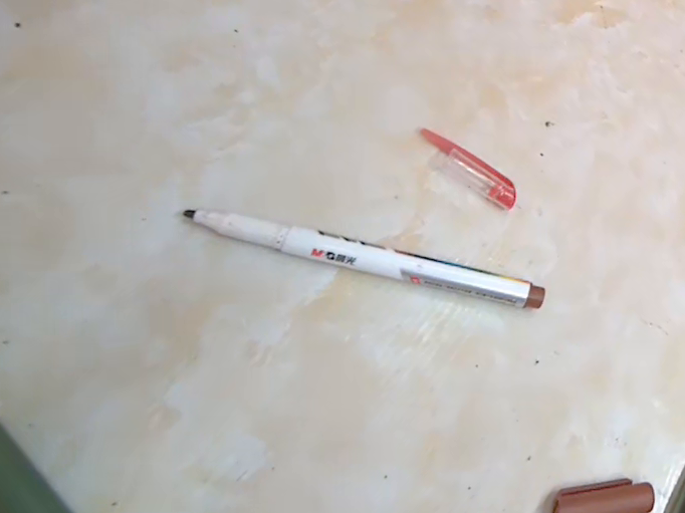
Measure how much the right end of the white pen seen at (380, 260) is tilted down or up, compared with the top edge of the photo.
13° down

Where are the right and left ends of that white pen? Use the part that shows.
(543, 298) and (182, 214)

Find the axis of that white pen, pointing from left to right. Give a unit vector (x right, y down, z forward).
(0.96, 0.29, -0.01)

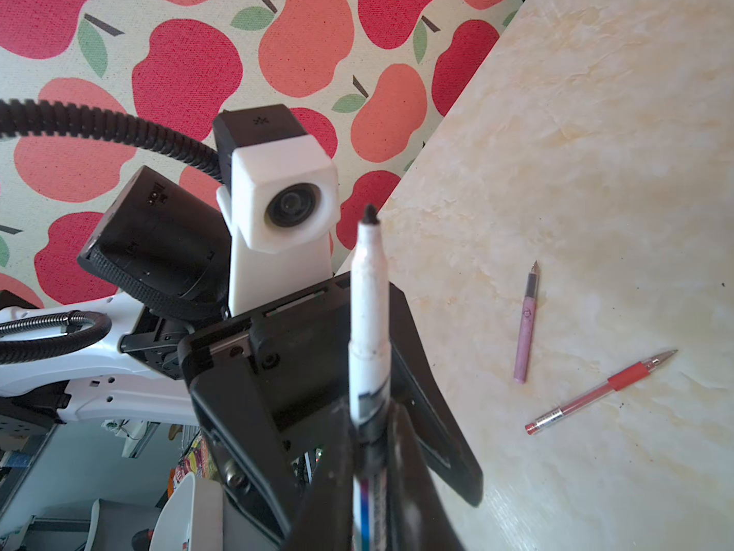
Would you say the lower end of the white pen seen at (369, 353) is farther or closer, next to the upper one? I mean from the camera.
farther

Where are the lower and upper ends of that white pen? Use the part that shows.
(373, 550) and (366, 204)

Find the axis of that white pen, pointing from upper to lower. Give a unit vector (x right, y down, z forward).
(0.02, 0.93, 0.36)

